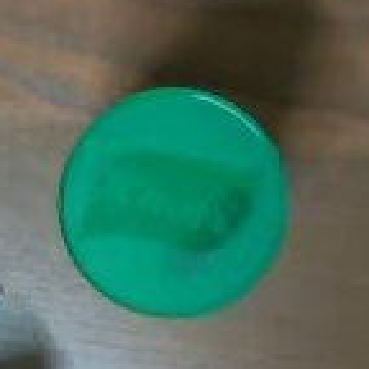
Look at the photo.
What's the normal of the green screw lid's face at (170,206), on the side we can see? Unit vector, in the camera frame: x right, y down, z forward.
[0.01, 0.10, -0.99]
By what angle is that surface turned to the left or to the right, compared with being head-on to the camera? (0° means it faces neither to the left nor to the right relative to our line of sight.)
0 deg
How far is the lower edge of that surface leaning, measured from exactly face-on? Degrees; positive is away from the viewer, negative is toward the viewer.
7
